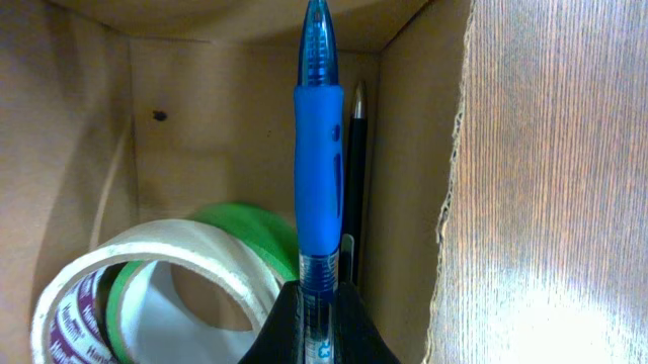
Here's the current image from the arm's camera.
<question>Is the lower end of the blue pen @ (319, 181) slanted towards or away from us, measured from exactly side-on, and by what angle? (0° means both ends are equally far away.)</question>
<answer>Away by 14 degrees</answer>
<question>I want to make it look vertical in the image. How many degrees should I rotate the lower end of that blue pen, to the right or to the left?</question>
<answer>Turn it right by 1 degree</answer>
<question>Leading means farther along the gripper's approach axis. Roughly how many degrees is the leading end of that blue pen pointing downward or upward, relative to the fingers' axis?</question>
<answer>Up by 75 degrees</answer>
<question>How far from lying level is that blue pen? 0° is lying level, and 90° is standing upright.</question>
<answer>1 degree</answer>
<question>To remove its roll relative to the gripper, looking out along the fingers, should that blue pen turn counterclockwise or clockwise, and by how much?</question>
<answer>0 degrees</answer>
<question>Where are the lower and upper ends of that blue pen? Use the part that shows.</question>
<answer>(317, 362) and (321, 0)</answer>
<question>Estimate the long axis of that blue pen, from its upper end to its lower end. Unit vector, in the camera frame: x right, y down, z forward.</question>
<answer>x=-0.02, y=0.98, z=0.19</answer>
